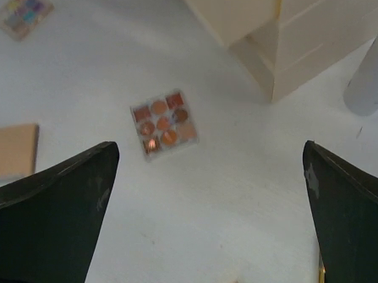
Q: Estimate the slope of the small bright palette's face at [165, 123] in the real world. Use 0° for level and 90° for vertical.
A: 2 degrees
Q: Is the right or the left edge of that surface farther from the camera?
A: left
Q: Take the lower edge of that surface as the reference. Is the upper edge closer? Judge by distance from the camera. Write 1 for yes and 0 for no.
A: 0
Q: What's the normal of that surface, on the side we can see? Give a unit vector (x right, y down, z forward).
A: [-0.21, -0.28, -0.94]
